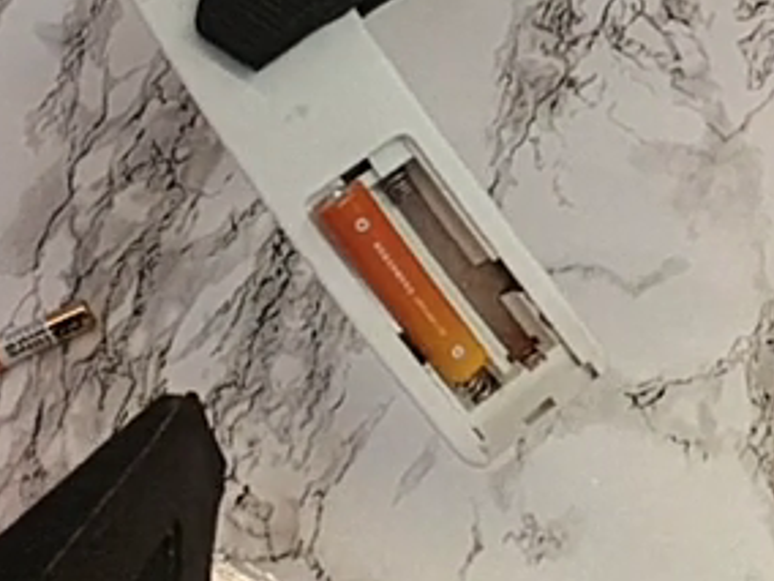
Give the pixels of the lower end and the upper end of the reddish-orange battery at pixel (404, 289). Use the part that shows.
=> (478, 379) and (333, 196)
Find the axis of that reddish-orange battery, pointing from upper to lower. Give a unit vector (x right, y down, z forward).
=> [0.60, 0.77, 0.23]
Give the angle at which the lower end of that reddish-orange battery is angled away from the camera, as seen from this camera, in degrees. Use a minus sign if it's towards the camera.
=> 14
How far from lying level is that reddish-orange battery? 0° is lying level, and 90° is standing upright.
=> 37°
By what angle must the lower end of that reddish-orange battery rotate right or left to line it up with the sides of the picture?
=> turn it left by 38°
